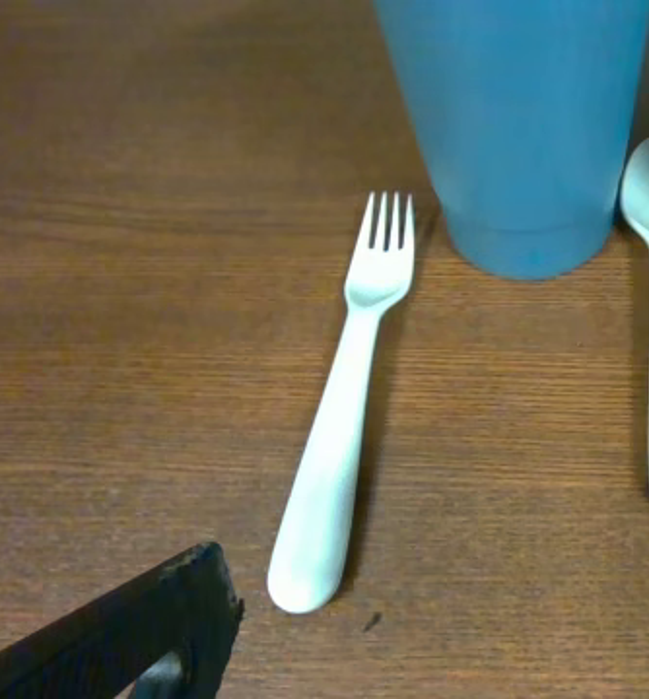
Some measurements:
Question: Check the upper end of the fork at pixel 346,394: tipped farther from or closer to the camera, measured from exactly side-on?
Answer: Farther.

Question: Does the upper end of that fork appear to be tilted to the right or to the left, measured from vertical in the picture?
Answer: Right.

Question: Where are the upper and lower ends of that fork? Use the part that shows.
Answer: 398,193 and 292,612

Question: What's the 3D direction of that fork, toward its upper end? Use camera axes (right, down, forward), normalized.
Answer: x=0.23, y=-0.83, z=0.51

